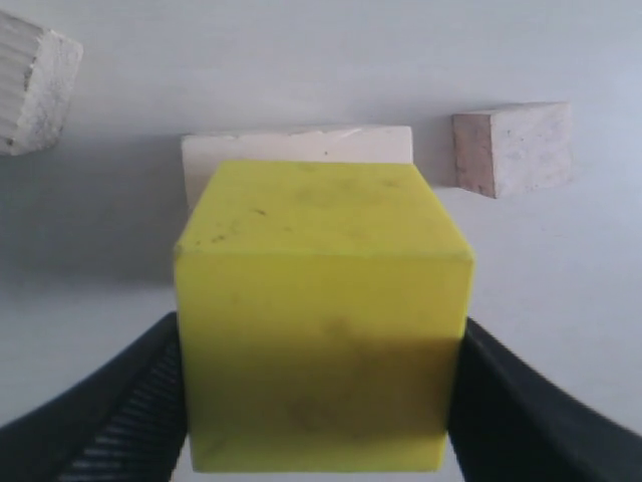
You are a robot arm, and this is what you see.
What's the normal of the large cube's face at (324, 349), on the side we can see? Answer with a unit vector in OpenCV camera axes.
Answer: x=0.04, y=0.42, z=-0.91
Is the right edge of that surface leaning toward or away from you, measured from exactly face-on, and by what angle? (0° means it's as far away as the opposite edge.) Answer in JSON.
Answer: {"direction": "away", "degrees": 3}
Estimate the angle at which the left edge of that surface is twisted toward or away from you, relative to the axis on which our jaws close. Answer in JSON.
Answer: {"direction": "toward", "degrees": 2}
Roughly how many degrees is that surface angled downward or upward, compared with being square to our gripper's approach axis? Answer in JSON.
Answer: {"direction": "down", "degrees": 1}
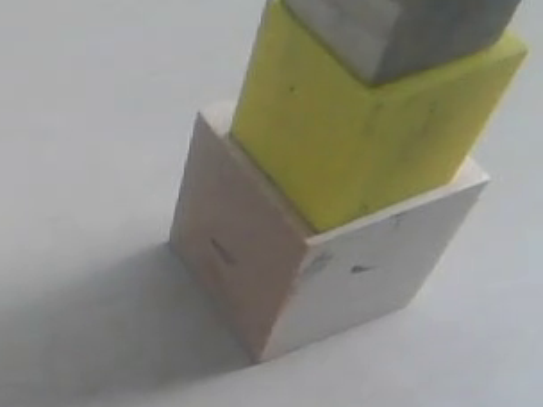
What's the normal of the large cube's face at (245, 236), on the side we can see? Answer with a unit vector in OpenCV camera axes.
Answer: x=-0.80, y=0.29, z=-0.53
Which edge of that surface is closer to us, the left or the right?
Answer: The right edge
